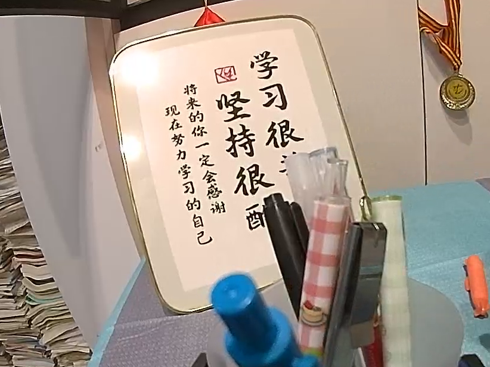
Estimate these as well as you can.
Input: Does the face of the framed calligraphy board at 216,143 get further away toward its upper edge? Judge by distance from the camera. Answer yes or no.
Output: yes
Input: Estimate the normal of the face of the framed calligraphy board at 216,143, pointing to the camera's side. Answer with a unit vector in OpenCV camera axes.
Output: (0.11, -0.19, -0.97)
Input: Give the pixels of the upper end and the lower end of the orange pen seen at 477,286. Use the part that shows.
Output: 471,255 and 482,318
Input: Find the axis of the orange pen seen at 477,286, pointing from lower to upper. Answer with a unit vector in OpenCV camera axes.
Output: (0.38, -0.43, 0.82)
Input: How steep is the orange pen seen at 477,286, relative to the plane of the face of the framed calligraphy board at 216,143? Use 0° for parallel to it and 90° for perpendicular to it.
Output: 42 degrees
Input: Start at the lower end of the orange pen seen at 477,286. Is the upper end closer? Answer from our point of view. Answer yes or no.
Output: no
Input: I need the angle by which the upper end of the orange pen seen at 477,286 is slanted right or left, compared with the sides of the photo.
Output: left by 10 degrees
